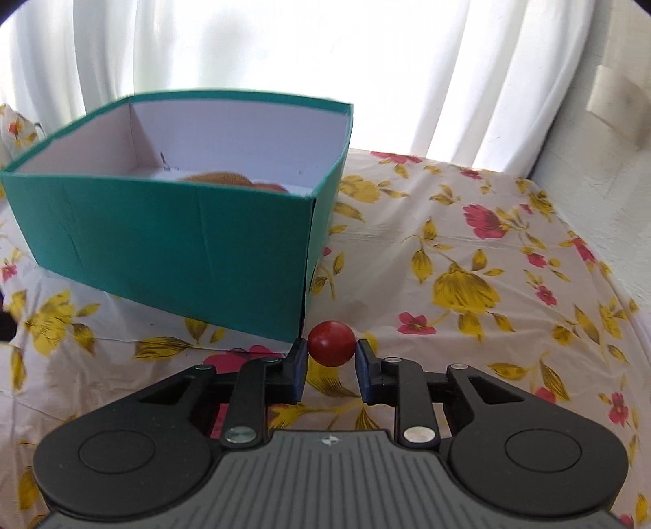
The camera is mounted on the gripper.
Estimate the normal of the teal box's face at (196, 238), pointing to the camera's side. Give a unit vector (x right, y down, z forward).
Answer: [-0.13, 0.67, -0.73]
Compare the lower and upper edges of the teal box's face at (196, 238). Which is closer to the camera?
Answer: The upper edge
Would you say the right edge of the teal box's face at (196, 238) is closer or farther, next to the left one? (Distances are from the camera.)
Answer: Closer
